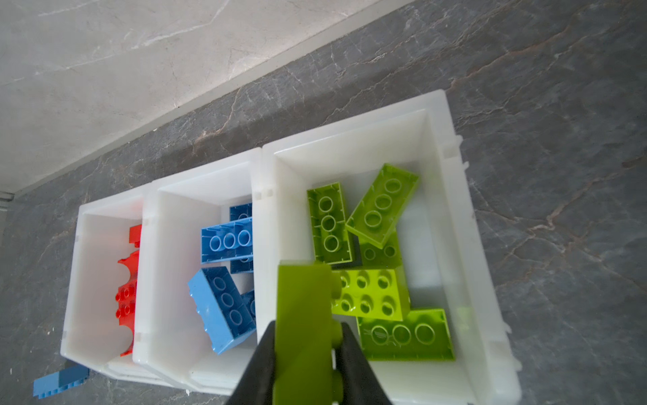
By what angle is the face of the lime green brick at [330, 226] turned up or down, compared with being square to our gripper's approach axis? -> up by 36°
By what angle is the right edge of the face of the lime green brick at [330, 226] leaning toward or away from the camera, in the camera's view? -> toward by 13°
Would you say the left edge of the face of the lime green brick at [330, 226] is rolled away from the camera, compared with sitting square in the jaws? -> yes
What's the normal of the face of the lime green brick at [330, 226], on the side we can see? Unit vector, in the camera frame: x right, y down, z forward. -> x=-0.25, y=-0.15, z=-0.96
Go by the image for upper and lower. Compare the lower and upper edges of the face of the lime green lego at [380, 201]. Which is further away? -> upper
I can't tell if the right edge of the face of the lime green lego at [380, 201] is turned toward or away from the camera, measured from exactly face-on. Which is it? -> toward
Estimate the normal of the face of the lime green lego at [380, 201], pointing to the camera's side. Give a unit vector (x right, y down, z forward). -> x=-0.35, y=-0.41, z=-0.84
